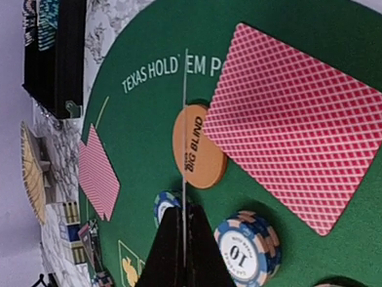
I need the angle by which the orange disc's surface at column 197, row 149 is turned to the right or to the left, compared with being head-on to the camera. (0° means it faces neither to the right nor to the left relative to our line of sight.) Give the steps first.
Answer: Normal (right, down, forward): (-0.81, 0.13, -0.58)
Result: 53° to the left
